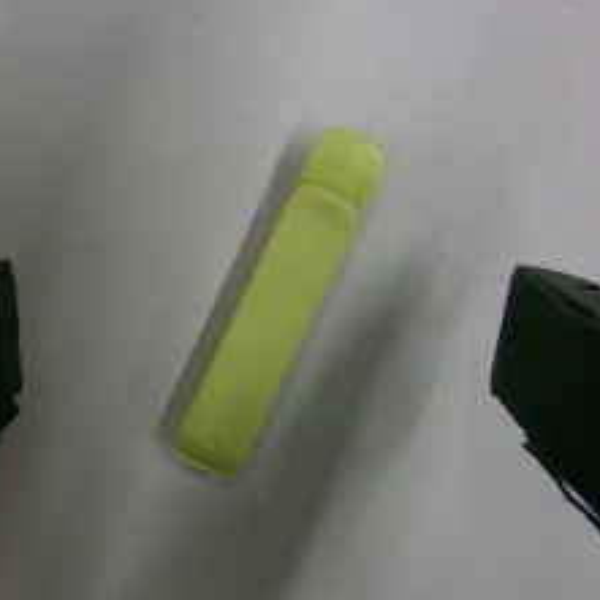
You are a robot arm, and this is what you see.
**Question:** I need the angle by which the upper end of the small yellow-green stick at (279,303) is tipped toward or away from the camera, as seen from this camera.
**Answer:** Toward by 4°

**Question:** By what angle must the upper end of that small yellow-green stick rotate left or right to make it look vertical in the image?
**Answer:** Turn it left by 26°

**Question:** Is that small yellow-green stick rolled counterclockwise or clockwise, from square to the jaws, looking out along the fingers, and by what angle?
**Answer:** Clockwise by 26°

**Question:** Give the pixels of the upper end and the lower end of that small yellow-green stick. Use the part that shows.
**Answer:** (360,136) and (198,469)

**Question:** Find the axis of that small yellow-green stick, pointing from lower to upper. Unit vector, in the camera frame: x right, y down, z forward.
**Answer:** [0.44, -0.90, -0.04]

